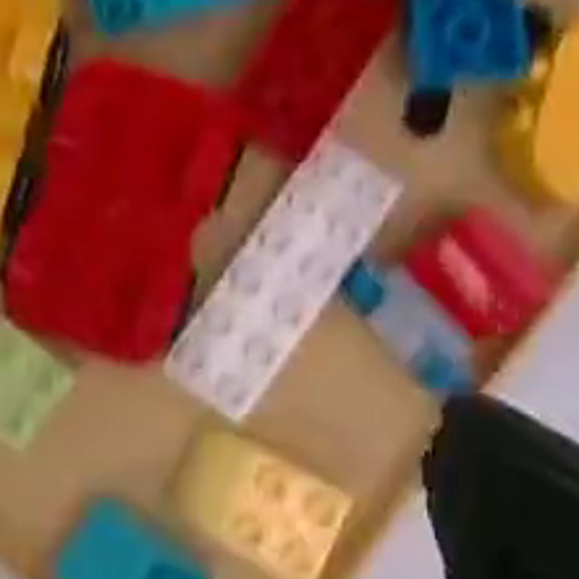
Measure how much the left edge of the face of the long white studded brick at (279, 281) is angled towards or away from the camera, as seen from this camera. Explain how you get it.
Normal (right, down, forward): x=0.14, y=0.06, z=-0.99
Result: 7° towards the camera
